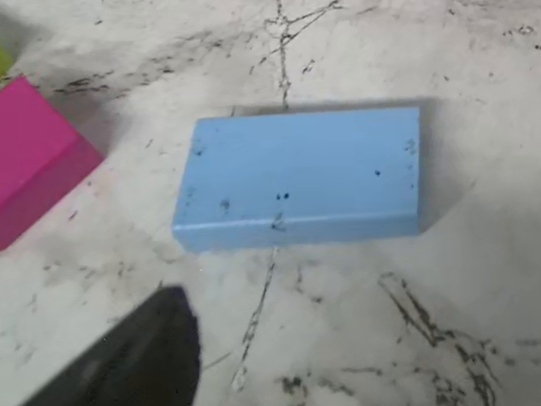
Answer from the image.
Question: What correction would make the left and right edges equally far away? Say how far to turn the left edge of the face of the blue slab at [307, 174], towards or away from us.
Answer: turn it towards us by 14°

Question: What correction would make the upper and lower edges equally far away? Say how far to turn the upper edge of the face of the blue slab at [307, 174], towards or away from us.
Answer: turn it towards us by 25°

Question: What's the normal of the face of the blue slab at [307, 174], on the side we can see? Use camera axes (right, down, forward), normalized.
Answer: (-0.27, -0.38, -0.89)

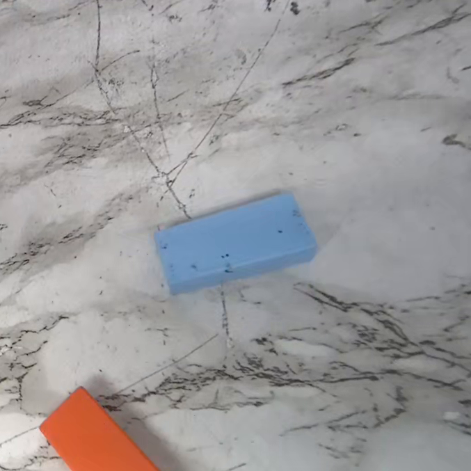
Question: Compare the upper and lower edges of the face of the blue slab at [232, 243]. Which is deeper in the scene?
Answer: the upper edge

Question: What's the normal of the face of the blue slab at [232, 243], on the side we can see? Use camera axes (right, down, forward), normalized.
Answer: (0.01, -0.45, -0.89)

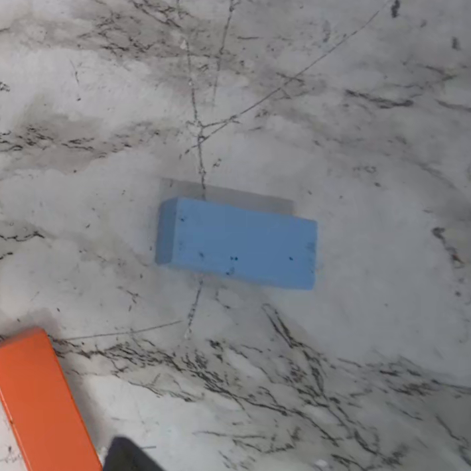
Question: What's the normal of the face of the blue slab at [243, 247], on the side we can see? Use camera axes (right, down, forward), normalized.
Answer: (0.53, -0.11, -0.84)

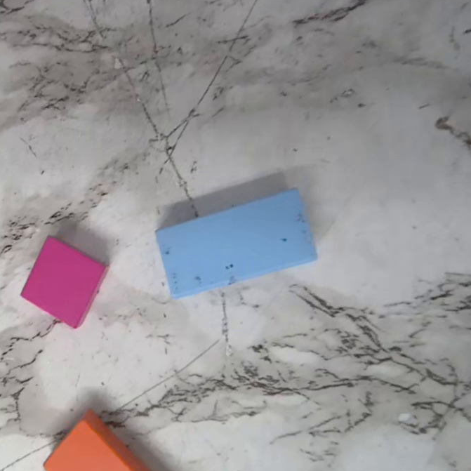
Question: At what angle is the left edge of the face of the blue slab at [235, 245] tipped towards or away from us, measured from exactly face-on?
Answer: towards us by 6°

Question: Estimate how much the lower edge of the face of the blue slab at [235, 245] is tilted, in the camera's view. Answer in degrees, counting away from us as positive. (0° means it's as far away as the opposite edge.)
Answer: -2

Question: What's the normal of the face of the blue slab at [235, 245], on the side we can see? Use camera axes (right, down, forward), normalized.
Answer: (0.10, -0.06, -0.99)

